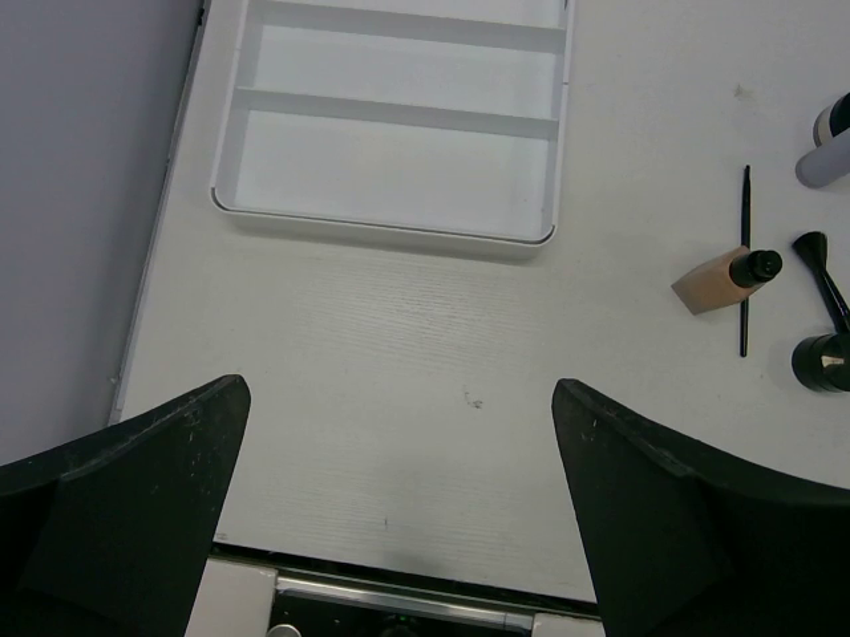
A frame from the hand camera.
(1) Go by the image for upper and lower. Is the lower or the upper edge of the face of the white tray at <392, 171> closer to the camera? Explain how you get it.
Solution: Normal (right, down, forward): [-0.01, -0.12, -0.99]
Result: the lower edge
